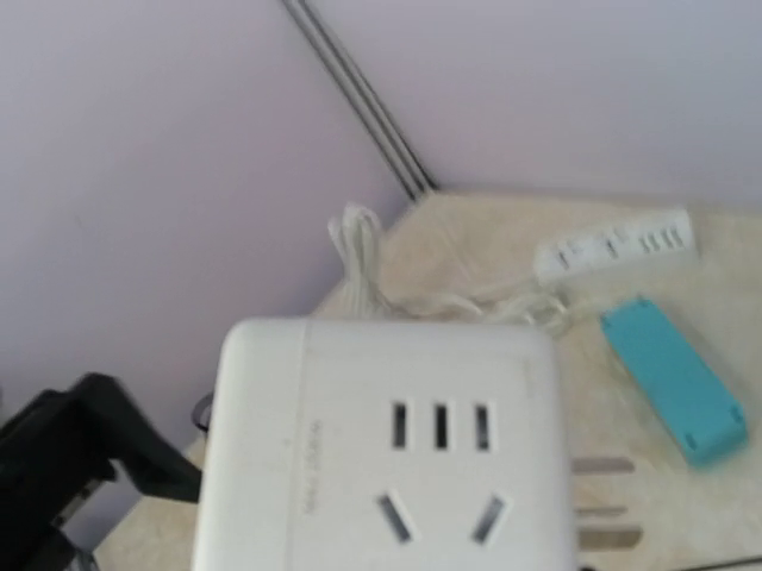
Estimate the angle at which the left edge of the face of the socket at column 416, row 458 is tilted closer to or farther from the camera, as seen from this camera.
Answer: 6° closer to the camera
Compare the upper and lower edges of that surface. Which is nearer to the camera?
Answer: The lower edge
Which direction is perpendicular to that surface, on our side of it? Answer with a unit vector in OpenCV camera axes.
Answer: x=0.05, y=-0.57, z=-0.82
